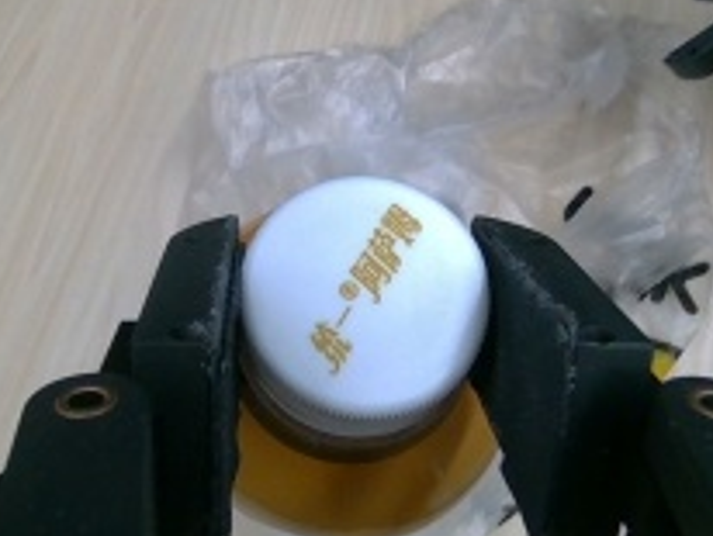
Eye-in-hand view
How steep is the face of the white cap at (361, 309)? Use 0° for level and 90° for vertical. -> 7°
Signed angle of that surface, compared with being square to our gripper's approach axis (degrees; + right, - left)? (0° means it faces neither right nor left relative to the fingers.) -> 1
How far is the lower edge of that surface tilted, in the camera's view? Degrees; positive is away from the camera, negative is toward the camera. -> -15
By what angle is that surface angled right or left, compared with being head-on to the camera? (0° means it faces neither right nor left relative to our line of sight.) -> 6° right
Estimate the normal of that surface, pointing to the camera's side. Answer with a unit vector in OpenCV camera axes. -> x=0.10, y=-0.31, z=-0.95
